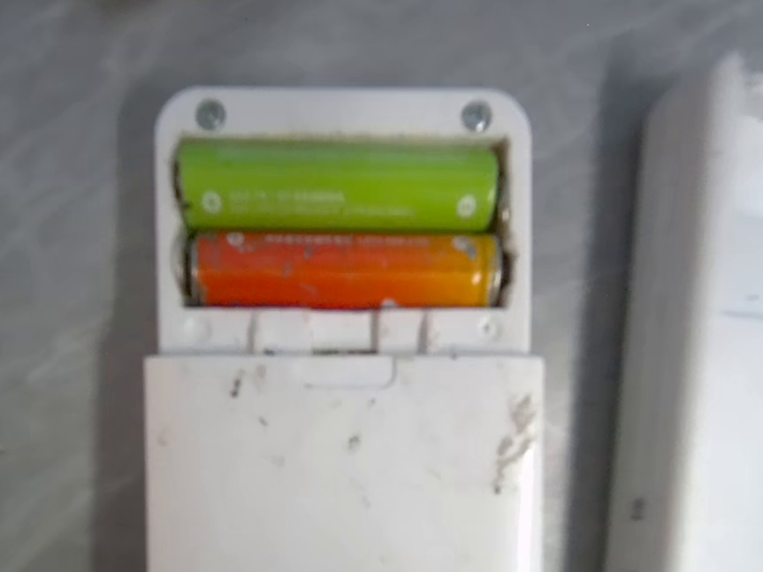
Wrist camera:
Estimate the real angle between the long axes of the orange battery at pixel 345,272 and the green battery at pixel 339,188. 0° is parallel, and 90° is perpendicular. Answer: 2°
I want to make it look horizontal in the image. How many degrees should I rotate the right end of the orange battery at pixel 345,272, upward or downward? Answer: 0°
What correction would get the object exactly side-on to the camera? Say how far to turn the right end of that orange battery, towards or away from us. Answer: turn it towards us by 3°
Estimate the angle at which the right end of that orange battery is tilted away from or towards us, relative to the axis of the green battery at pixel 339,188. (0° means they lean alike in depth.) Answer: towards us by 2°
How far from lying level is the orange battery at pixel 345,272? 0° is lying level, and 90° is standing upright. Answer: 8°
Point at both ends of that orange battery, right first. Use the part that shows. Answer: 502,273 and 188,271
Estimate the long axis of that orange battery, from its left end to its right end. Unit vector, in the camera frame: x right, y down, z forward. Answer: x=0.99, y=0.01, z=0.11
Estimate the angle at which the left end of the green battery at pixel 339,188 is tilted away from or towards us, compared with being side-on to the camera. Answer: towards us by 5°
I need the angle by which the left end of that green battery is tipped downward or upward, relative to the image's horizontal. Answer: 0°
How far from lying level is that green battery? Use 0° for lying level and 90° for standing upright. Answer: 6°
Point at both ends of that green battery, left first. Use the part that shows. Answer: 177,188 and 499,188
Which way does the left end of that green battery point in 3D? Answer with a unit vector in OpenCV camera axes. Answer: x=-0.99, y=0.01, z=-0.15
